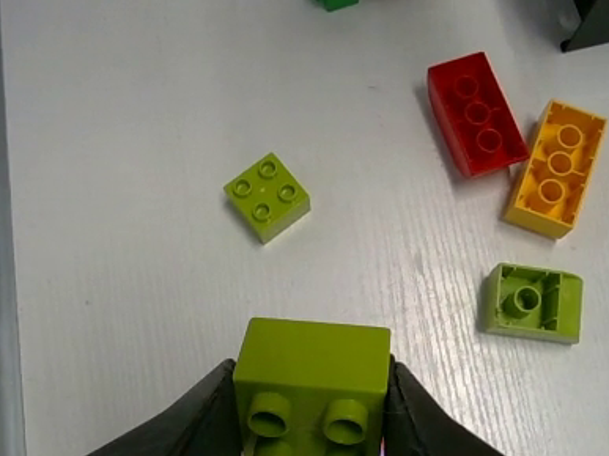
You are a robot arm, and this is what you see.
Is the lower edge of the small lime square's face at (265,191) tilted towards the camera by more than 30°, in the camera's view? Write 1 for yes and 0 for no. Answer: 0
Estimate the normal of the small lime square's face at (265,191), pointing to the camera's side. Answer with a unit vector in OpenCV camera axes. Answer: (-0.05, -0.30, -0.95)
